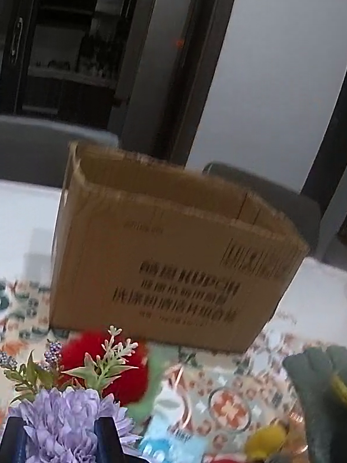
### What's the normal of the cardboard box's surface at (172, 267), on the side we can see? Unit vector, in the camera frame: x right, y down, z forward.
[0.22, 0.48, -0.85]

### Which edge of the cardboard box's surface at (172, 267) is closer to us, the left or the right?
left

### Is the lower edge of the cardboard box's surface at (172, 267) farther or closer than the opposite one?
farther

